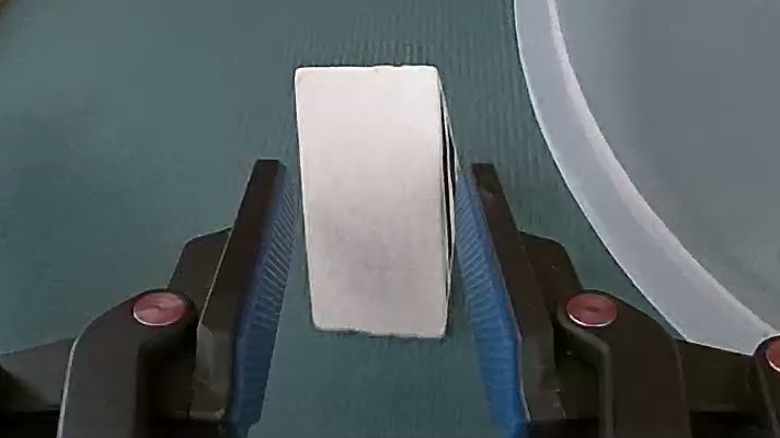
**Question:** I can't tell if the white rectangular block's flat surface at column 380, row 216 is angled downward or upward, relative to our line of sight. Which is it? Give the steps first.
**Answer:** Normal (right, down, forward): x=-0.19, y=0.28, z=-0.94
Result: downward

